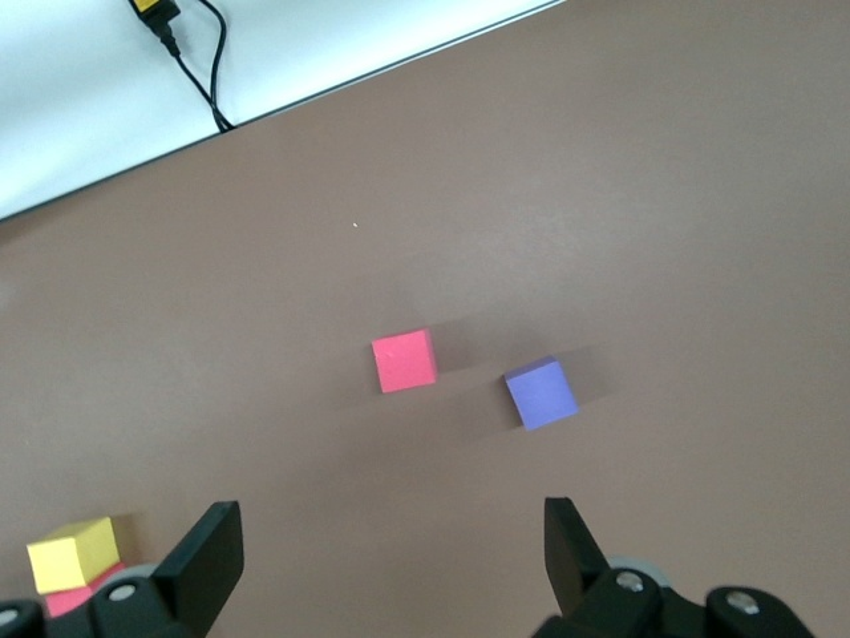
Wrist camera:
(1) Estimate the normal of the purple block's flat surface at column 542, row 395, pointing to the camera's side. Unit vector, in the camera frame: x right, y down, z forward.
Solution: [-0.13, 0.03, -0.99]
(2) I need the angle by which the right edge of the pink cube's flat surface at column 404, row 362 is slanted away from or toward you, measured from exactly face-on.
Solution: 8° toward me
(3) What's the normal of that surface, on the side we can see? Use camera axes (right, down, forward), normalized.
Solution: [-0.10, 0.02, -0.99]
